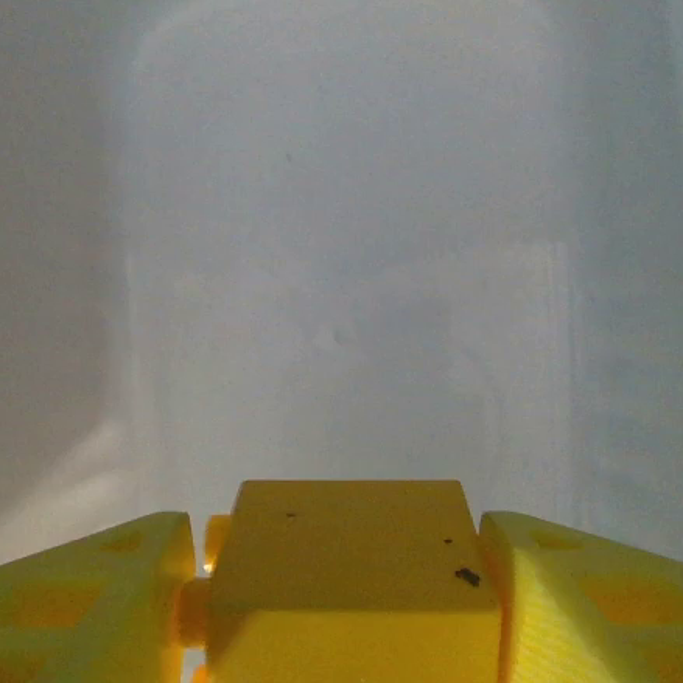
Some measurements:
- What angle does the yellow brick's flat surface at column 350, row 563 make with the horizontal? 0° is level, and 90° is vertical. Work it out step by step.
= Normal (right, down, forward): [-0.01, -0.94, -0.35]
Up: [-0.10, 0.02, -0.99]
Result: 70°.
